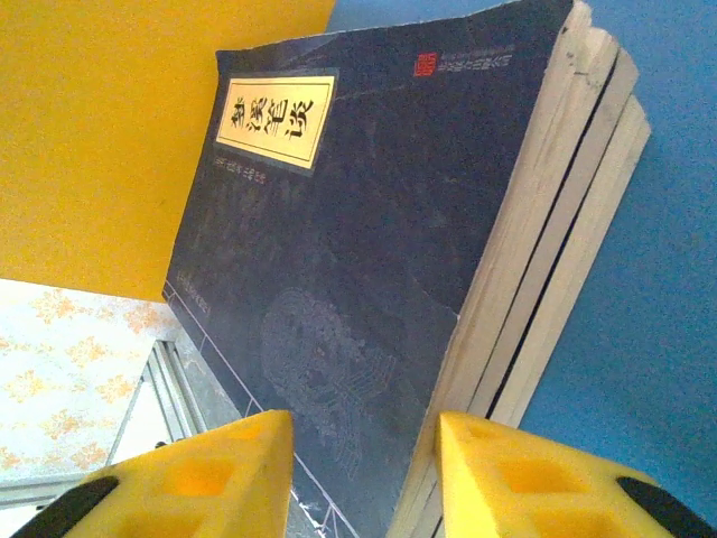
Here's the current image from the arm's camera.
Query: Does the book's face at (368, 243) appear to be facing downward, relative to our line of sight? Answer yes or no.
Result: no
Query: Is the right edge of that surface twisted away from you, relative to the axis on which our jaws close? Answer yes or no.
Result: no
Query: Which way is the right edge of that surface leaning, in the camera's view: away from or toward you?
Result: toward
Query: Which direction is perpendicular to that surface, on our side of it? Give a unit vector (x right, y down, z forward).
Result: (-0.77, -0.13, -0.63)
